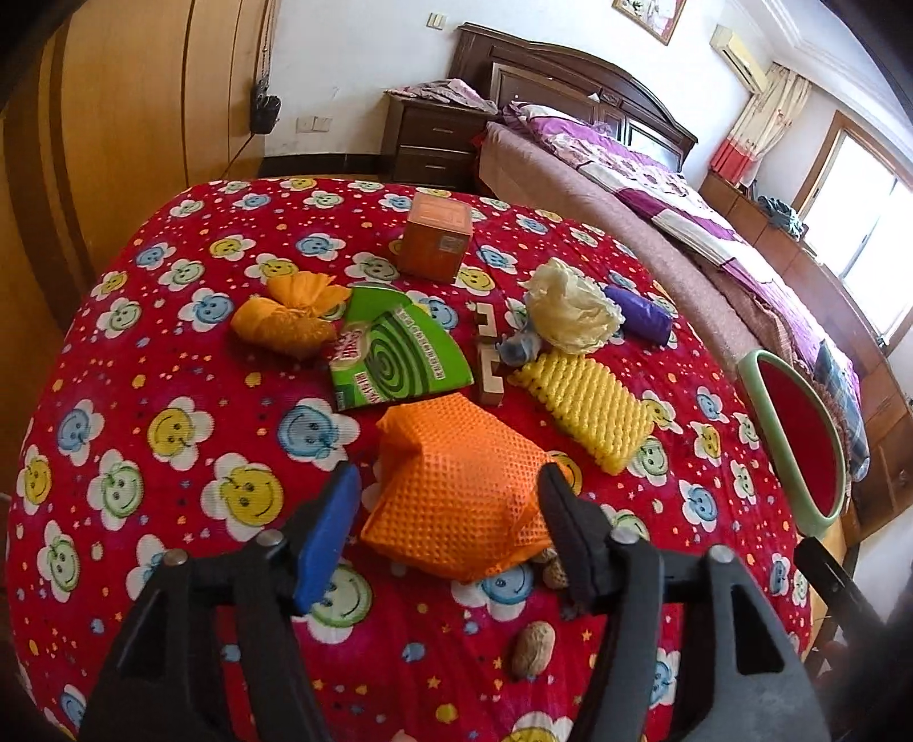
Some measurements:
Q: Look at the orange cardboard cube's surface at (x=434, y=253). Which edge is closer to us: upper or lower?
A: The upper edge.
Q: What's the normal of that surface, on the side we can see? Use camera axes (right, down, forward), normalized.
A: (-0.03, 0.76, -0.65)
